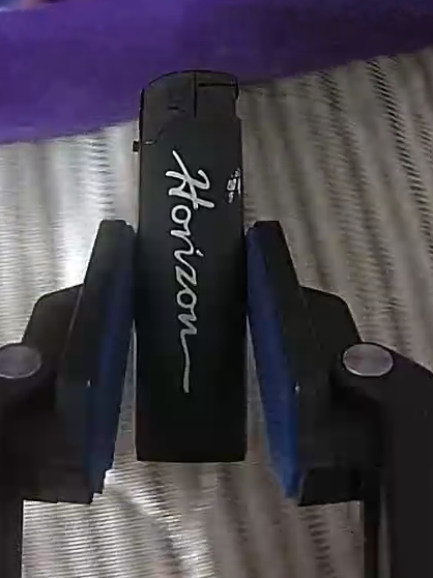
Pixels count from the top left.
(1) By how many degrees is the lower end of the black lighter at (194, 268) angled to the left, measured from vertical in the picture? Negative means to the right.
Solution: 0
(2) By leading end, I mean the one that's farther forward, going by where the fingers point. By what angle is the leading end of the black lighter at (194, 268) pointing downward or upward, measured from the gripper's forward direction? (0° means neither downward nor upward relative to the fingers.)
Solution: Up by 48 degrees
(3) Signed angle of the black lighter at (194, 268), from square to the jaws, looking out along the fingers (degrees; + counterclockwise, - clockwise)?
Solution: 0
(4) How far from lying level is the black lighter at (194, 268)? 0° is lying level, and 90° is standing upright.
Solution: 4 degrees
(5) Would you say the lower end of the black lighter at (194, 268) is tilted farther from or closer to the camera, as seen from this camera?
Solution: Closer
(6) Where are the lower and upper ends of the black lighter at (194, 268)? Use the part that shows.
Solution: (194, 462) and (193, 71)
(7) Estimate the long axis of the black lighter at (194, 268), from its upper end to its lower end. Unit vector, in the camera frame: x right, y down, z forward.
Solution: [0.01, 0.99, -0.13]
